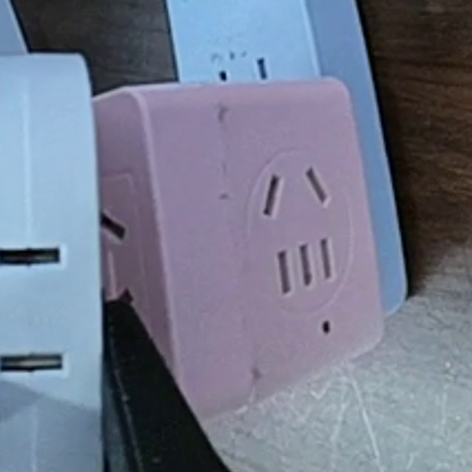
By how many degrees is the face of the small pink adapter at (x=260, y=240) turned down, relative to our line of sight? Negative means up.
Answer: -5
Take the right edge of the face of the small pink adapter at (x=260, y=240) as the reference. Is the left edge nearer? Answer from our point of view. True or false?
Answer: true
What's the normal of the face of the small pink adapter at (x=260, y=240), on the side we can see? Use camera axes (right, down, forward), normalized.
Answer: (0.73, -0.06, -0.68)
